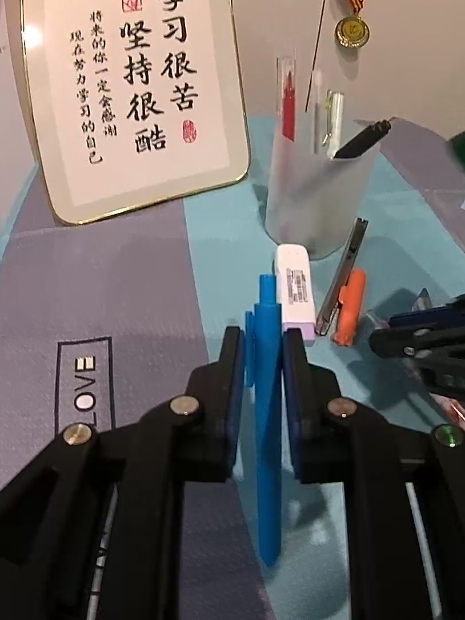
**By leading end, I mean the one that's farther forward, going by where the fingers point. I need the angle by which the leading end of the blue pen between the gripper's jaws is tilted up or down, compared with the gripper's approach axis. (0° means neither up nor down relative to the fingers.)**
up by 45°

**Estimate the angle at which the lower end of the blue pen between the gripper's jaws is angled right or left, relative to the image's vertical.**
right by 1°

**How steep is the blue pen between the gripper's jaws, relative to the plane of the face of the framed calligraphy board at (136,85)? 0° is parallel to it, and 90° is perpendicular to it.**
43°

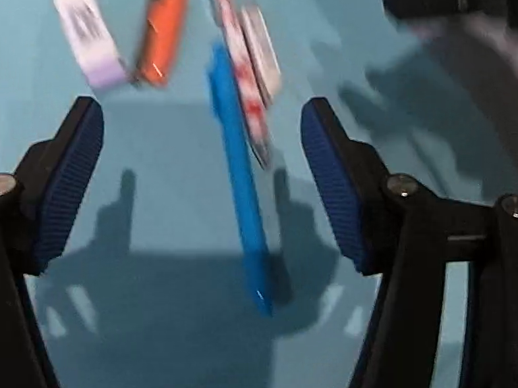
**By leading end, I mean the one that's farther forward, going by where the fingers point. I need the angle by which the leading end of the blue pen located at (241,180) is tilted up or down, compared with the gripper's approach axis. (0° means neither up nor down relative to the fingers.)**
up by 30°

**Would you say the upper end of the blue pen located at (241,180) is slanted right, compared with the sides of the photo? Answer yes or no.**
no

